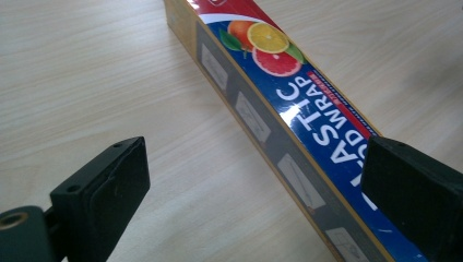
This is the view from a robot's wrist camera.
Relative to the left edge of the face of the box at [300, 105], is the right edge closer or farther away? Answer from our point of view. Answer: Farther away.
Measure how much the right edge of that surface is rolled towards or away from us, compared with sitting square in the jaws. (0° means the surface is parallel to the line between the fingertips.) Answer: Away from us by 5°.
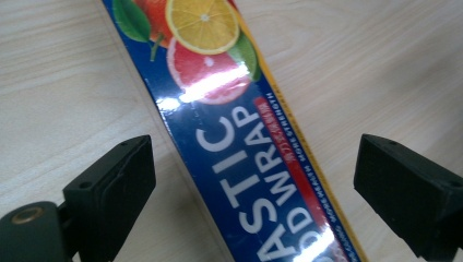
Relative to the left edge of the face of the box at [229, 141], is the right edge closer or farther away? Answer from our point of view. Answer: Farther away.
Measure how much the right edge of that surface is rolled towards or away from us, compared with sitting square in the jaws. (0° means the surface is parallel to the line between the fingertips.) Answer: Away from us by 14°.
